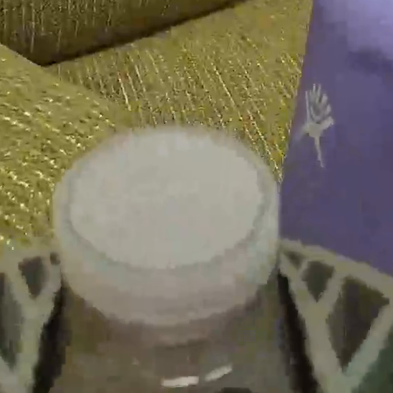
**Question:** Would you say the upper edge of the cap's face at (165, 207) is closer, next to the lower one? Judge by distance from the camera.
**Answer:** No

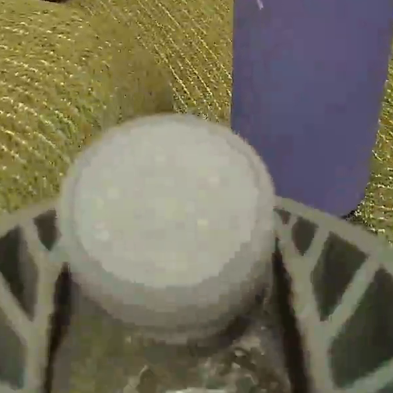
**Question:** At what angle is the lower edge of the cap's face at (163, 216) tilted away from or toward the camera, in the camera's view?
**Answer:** Toward by 19 deg

